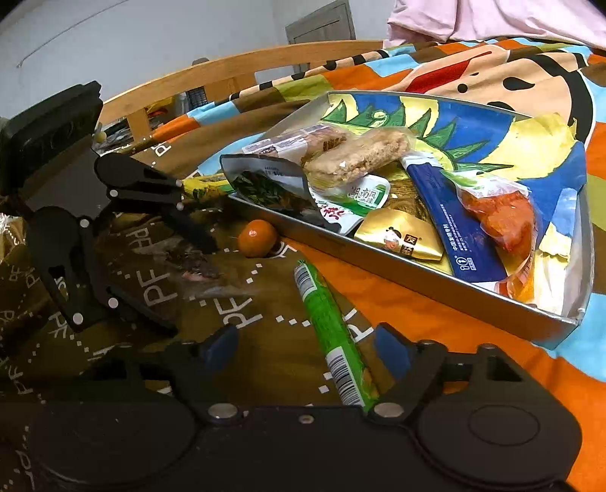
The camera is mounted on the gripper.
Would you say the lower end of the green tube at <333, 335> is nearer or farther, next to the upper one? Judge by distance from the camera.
Nearer
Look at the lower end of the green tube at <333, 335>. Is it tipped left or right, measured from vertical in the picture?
Right
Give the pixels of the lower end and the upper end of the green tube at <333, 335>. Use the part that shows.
<365, 410> and <300, 259>
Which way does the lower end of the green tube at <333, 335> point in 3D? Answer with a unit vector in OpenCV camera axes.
(0.25, 0.53, -0.81)
